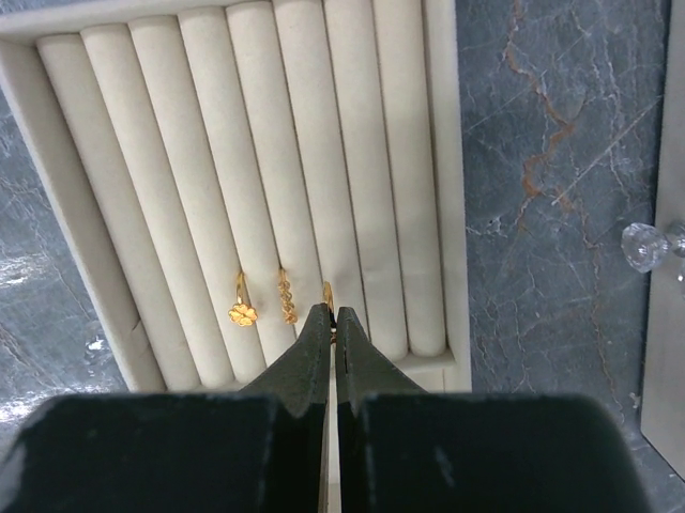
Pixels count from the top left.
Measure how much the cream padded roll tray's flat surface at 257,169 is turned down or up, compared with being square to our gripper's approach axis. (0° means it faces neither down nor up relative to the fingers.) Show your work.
Normal (right, down, forward): [0.04, 0.37, -0.93]
Fingers: [-0.01, -0.76, 0.65]
Result: up by 28°

